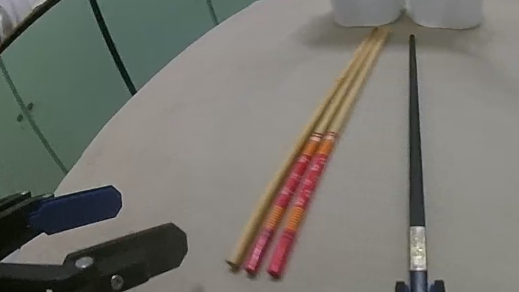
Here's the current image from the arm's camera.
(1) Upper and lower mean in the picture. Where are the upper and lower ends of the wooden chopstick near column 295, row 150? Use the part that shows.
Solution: column 371, row 39 and column 230, row 269
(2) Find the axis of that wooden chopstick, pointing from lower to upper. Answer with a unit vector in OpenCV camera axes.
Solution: (0.47, -0.66, 0.58)
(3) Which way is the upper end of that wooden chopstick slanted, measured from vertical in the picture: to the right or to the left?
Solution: To the right.
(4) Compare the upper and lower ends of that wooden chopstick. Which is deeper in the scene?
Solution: The upper end.
